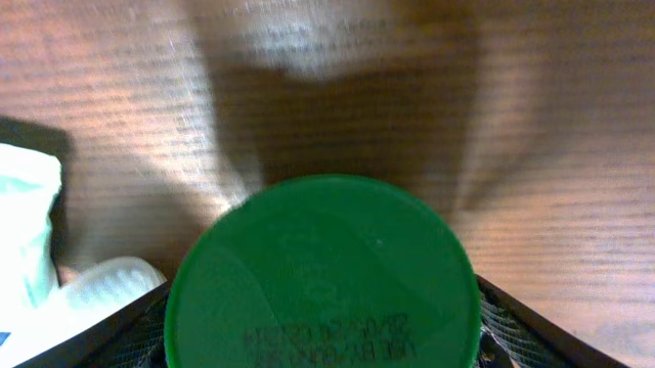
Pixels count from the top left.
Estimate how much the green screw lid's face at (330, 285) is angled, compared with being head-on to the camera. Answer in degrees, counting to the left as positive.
1
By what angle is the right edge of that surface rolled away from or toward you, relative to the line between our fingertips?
2 deg toward
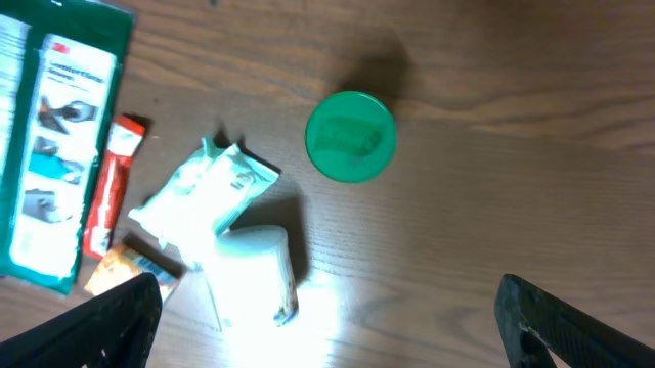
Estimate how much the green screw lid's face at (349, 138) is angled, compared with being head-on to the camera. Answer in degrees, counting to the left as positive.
0
